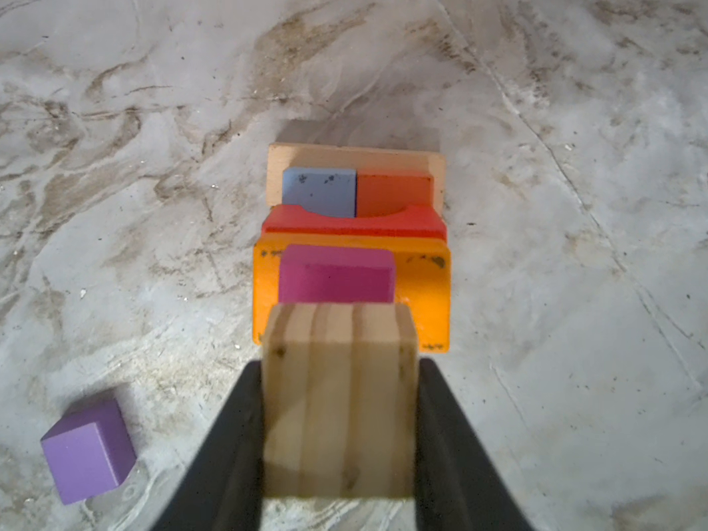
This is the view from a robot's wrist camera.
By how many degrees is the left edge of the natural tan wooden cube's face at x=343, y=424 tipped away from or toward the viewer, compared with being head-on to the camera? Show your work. Normal (right, down, forward): [0.04, 0.29, -0.95]
Result: toward the viewer by 1 degree
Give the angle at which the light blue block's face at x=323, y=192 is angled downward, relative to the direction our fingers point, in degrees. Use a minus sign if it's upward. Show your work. Normal (right, down, forward): [-0.02, 0.21, -0.98]
Fingers: [-0.03, -0.68, 0.73]
Result: -31
